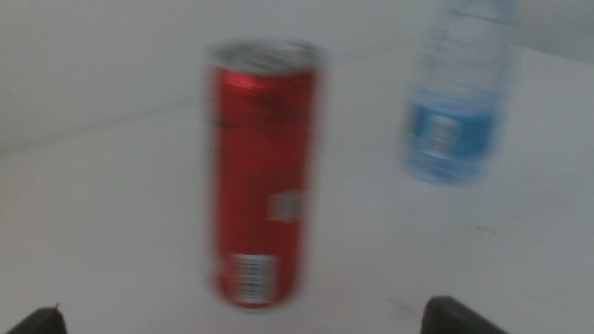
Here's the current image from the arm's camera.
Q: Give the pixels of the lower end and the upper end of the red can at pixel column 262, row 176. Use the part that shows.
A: column 256, row 308 and column 269, row 40
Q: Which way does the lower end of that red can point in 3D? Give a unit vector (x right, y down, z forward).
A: (-0.07, 0.87, 0.50)
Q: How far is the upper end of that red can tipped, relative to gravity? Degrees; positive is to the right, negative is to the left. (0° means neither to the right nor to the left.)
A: 4
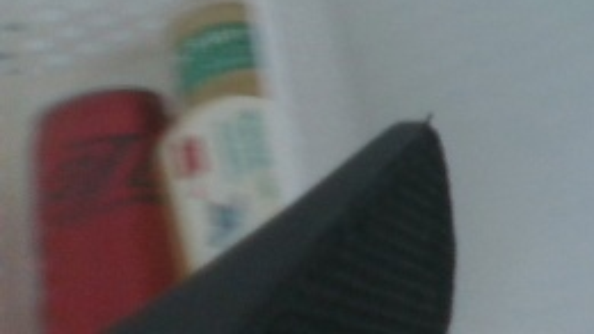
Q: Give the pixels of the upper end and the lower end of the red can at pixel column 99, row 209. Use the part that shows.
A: column 91, row 91 and column 108, row 330
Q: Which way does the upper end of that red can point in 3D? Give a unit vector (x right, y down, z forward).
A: (-0.19, -0.77, 0.61)
